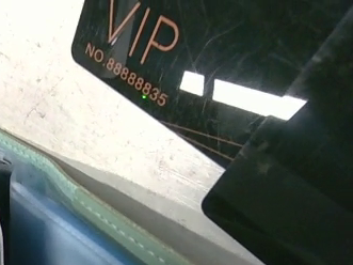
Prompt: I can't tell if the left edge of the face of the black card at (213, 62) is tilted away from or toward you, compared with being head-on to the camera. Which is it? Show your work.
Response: Normal (right, down, forward): [-0.51, 0.22, -0.83]
Result: Away

